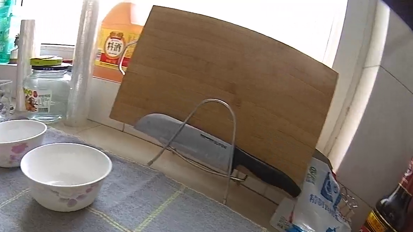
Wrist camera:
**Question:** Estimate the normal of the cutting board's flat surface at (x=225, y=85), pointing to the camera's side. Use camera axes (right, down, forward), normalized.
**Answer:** x=-0.10, y=-0.16, z=-0.98

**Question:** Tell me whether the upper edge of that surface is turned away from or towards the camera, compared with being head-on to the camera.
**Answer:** away

